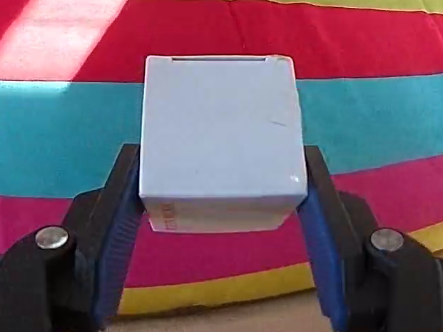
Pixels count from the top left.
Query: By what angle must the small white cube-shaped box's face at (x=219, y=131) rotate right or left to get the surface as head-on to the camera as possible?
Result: Turn it 4° left
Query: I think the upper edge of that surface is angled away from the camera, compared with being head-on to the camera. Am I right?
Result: Yes
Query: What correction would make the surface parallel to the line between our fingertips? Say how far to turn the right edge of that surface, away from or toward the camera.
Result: Turn it 3° toward the camera
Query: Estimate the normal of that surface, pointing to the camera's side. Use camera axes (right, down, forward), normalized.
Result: [0.07, -0.28, -0.96]
